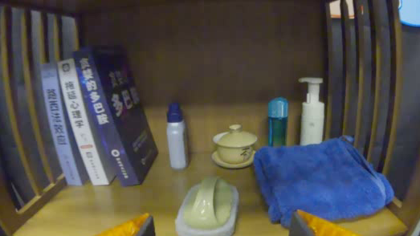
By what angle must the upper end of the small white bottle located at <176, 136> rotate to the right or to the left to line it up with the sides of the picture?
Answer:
Turn it 6 deg right.
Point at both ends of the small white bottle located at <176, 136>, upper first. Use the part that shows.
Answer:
<173, 102> and <180, 169>
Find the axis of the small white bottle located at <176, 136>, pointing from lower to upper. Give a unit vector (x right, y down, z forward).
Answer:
[-0.08, -1.00, 0.00]
